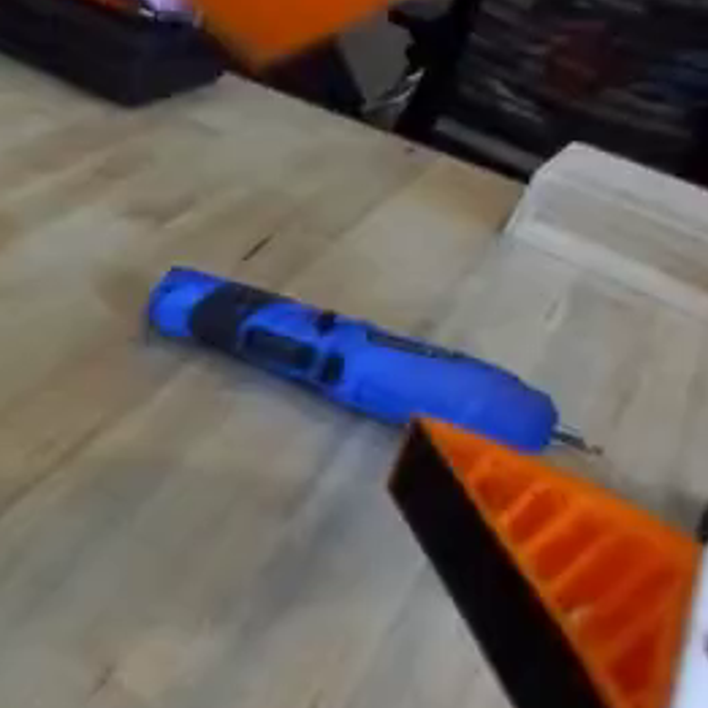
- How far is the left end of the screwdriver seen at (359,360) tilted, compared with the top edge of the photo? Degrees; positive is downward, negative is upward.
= -19
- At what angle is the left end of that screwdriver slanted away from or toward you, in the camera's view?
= Toward me by 1°.
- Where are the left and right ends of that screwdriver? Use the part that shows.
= (152,290) and (599,442)
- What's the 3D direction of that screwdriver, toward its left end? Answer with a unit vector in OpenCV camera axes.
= (-0.94, -0.35, -0.01)
